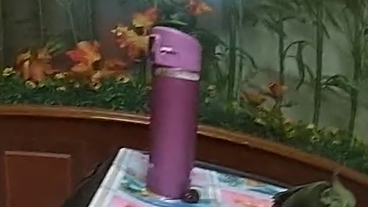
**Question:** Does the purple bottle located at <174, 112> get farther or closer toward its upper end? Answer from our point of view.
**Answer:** Closer.

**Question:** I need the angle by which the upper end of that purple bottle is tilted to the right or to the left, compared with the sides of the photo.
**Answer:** Right by 2°.

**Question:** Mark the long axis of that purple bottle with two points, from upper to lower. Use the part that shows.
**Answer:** <174, 28> and <168, 198>

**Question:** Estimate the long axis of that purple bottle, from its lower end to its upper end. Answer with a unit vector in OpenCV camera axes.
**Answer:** (0.11, -0.99, -0.11)

